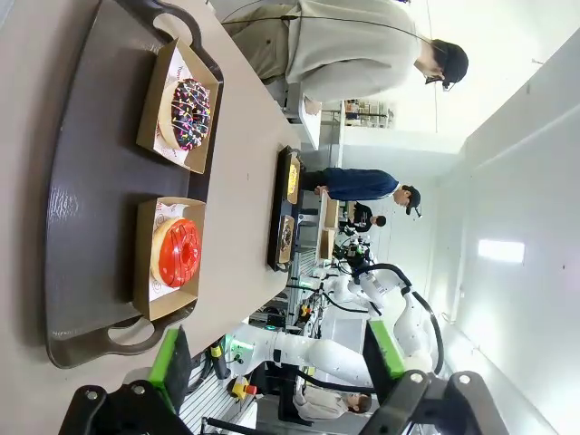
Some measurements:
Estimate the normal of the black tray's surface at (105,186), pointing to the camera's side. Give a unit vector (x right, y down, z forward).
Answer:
[0.97, 0.09, -0.22]
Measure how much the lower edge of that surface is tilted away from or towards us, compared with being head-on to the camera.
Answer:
away by 4 deg
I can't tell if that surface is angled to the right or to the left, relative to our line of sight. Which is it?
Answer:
right
